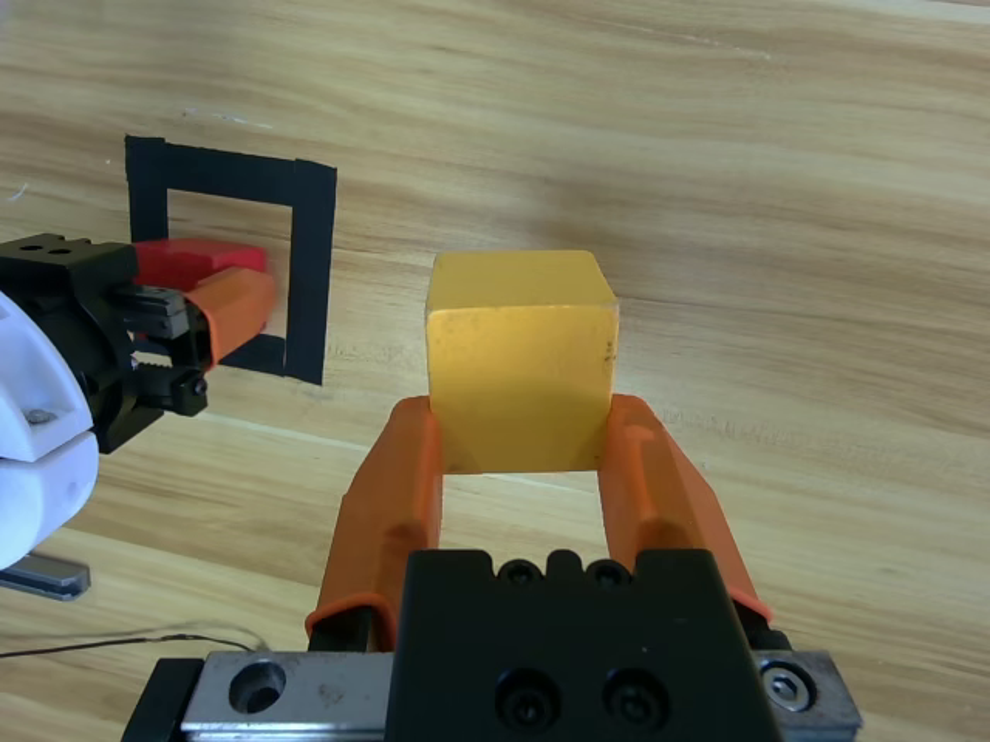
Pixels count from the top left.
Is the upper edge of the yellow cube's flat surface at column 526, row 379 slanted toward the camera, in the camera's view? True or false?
True
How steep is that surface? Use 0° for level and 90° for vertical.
14°
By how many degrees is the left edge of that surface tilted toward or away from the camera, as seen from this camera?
Toward the camera by 3°
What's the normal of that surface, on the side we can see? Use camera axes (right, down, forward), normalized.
x=-0.01, y=0.47, z=-0.88
